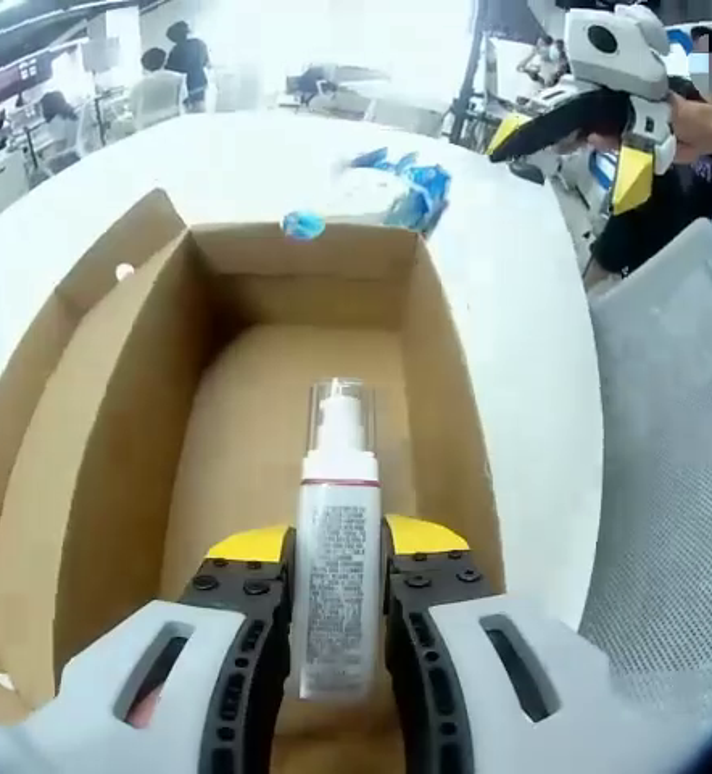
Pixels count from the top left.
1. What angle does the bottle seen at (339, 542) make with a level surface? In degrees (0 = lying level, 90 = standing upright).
4°
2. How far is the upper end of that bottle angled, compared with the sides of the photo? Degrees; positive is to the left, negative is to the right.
-1
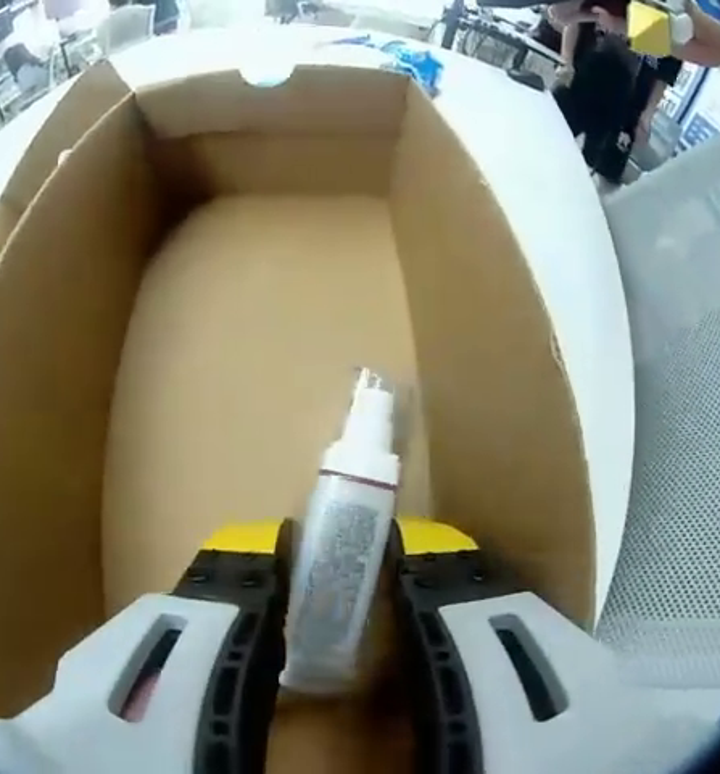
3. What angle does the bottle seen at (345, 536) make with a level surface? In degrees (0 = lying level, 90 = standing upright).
8°
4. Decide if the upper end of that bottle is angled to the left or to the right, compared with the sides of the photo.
Right
